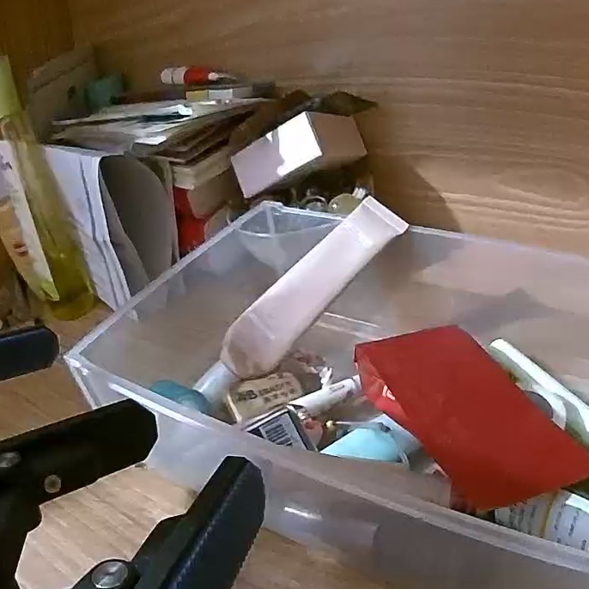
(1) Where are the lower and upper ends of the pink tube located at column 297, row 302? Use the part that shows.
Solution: column 207, row 401 and column 390, row 206
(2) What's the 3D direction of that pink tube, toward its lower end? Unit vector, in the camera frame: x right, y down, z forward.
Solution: (-0.69, 0.72, 0.00)
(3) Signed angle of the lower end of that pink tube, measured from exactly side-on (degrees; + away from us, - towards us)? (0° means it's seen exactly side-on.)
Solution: 1
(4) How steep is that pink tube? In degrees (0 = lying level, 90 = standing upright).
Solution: 28°
